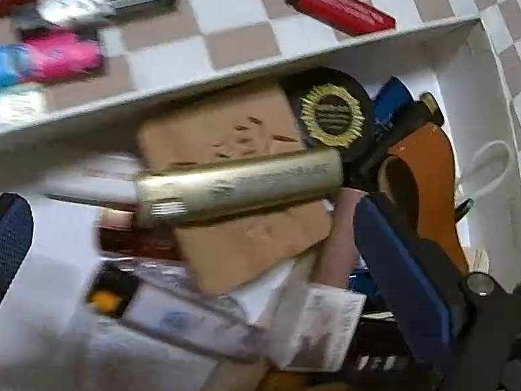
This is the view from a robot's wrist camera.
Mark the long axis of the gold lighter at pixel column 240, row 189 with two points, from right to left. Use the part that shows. column 343, row 168 and column 136, row 204
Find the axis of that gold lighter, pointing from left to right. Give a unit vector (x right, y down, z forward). (0.93, -0.17, 0.34)
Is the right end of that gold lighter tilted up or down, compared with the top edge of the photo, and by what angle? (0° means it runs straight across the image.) 10° up.
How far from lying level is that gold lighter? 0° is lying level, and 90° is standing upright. 5°.
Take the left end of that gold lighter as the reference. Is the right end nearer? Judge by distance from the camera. No.
